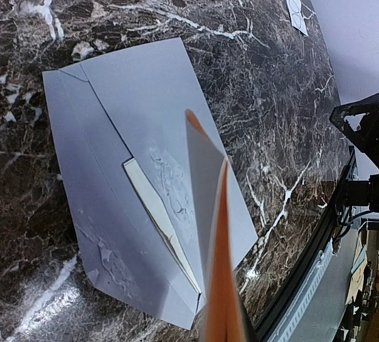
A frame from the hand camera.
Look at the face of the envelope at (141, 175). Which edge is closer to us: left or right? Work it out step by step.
Normal (right, down, forward): (0.65, -0.04, -0.76)
Result: the left edge

